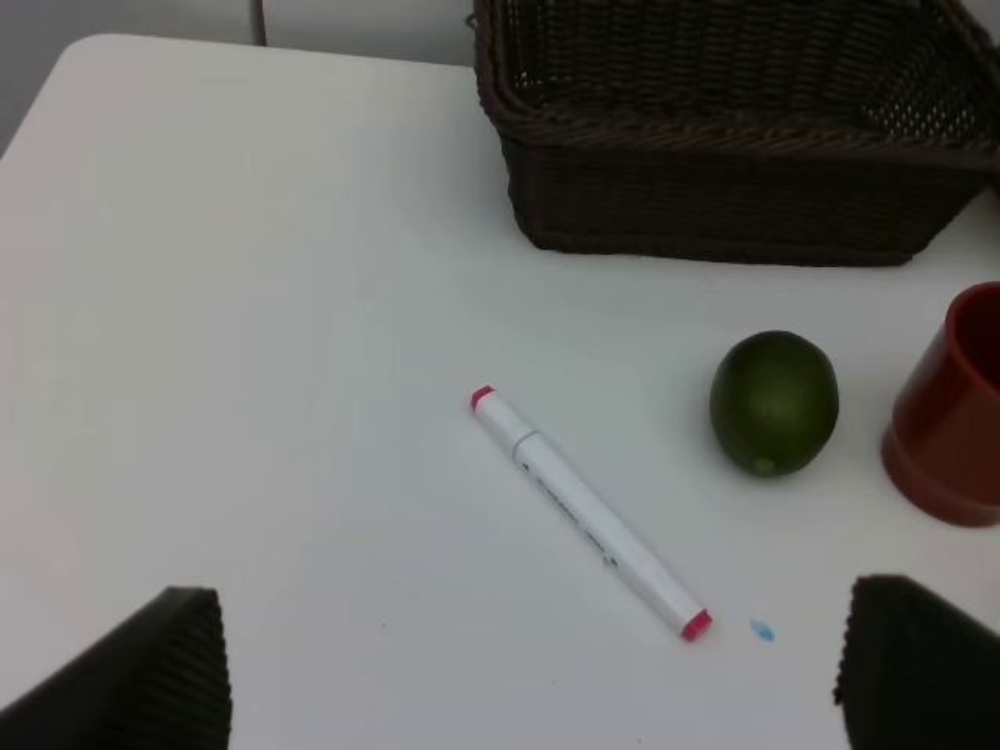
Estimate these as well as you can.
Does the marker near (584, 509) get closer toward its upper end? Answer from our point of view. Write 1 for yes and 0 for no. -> 0
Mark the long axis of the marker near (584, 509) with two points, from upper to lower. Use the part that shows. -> (475, 391) and (700, 635)
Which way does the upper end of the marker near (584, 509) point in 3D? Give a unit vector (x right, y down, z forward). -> (-0.62, -0.65, 0.44)
